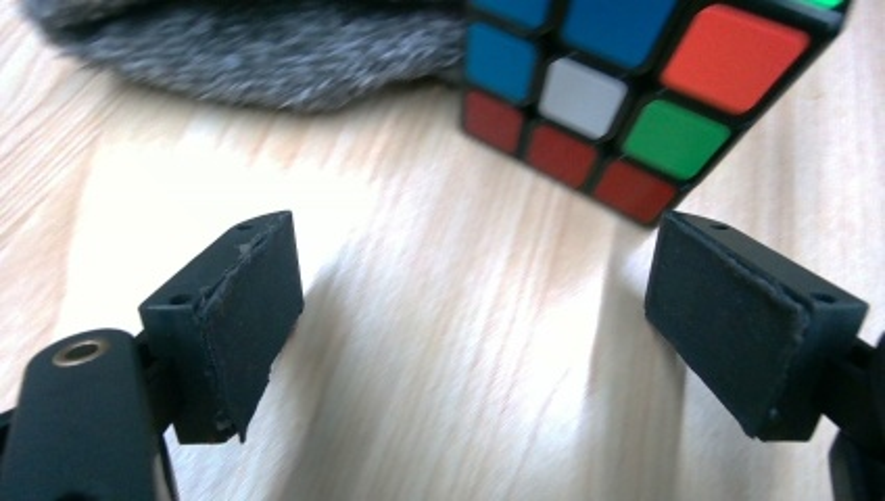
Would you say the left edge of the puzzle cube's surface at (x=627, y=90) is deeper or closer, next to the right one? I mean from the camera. deeper
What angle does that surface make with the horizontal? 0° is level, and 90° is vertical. 87 deg
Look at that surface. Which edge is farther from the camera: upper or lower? lower
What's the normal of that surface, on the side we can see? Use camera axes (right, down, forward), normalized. [-0.52, 0.75, -0.41]
